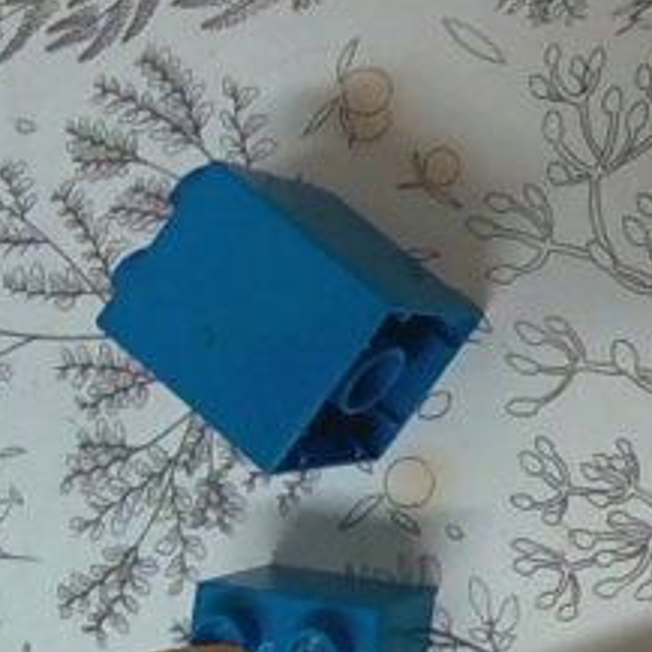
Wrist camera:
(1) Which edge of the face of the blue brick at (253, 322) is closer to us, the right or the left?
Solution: Right.
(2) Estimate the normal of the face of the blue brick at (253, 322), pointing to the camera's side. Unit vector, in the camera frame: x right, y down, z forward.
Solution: [-0.53, -0.02, -0.85]
